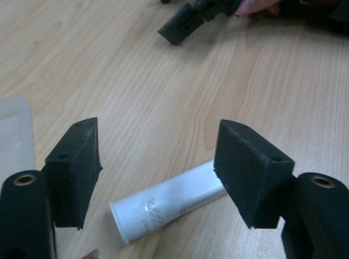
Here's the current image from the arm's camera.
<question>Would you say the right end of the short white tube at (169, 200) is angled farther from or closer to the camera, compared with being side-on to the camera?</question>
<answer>Farther</answer>
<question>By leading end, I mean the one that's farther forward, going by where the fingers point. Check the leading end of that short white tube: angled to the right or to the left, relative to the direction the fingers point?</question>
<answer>Right</answer>
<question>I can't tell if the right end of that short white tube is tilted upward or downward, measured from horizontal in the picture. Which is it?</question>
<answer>Up</answer>
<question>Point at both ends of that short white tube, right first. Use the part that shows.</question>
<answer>(221, 175) and (117, 226)</answer>
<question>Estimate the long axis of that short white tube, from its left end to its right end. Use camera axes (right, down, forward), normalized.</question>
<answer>[0.85, -0.35, 0.41]</answer>
